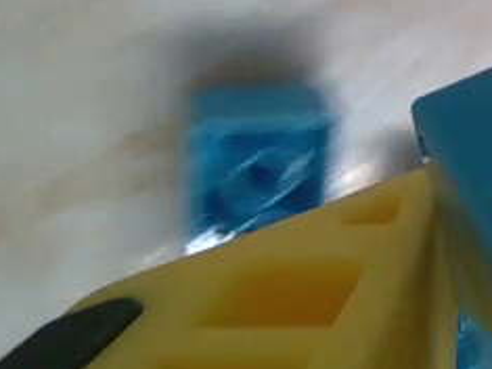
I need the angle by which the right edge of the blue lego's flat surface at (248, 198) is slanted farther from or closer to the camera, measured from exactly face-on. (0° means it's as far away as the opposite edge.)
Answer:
1 degree closer to the camera
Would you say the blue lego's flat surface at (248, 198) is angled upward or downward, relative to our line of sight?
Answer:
downward
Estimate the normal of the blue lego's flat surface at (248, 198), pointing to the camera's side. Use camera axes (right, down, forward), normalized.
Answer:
[-0.03, 0.42, -0.91]
